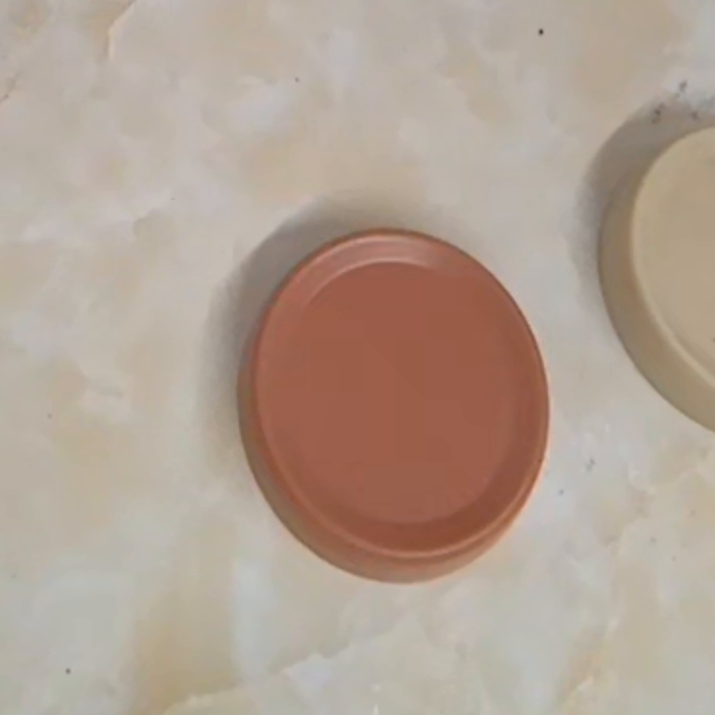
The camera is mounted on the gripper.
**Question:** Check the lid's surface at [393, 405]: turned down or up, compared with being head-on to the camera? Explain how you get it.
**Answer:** Normal (right, down, forward): (0.16, -0.23, -0.96)
Result: Up

